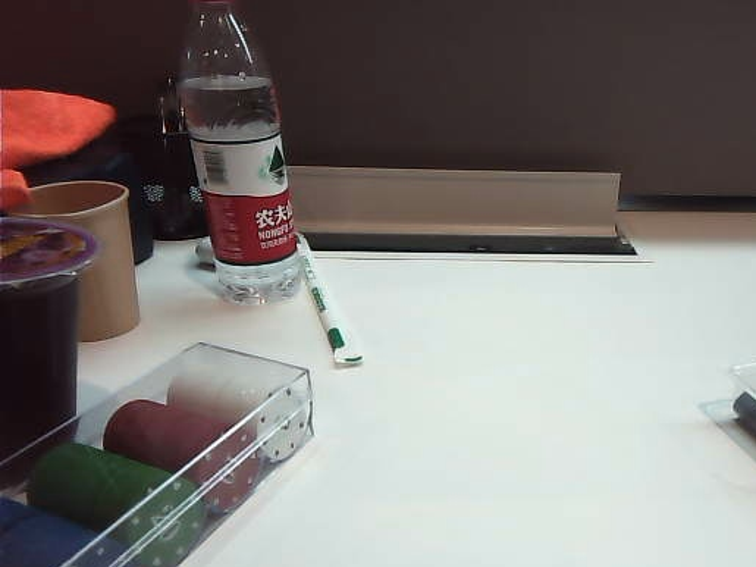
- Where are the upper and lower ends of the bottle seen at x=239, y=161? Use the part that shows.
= x=210, y=0 and x=265, y=302
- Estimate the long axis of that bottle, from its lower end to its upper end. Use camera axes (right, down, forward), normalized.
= x=-0.08, y=-0.92, z=-0.38
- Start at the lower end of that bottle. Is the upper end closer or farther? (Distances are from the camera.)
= Closer.
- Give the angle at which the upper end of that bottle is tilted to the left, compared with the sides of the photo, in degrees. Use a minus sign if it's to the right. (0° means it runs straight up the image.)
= 10
